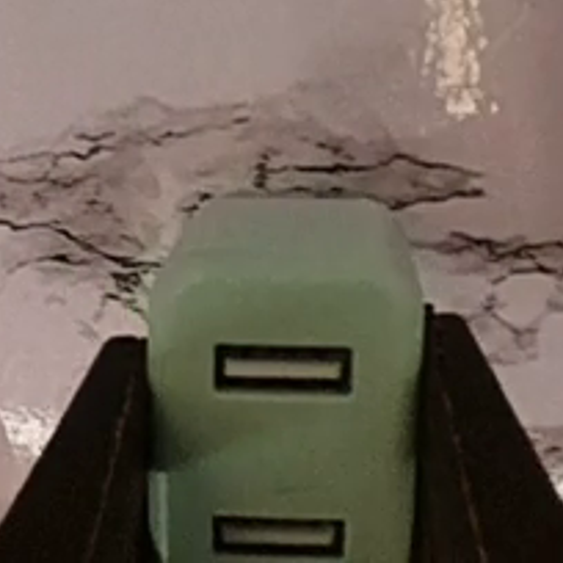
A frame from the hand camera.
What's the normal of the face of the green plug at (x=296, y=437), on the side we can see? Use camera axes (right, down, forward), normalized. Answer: x=-0.10, y=0.25, z=-0.96
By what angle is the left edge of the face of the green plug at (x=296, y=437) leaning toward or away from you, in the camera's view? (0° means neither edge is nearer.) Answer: 6 degrees away from me
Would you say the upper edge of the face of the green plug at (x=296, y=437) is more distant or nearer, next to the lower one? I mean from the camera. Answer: Nearer
